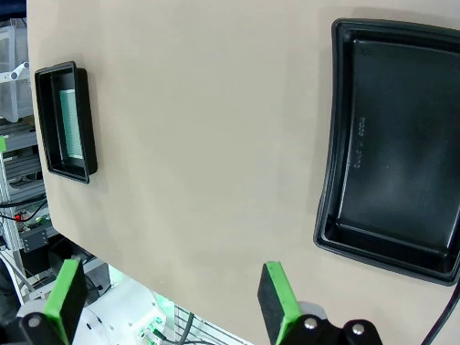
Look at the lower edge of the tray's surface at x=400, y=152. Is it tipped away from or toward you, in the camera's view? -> Away
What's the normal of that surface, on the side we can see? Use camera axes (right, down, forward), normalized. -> [-0.52, 0.25, -0.82]
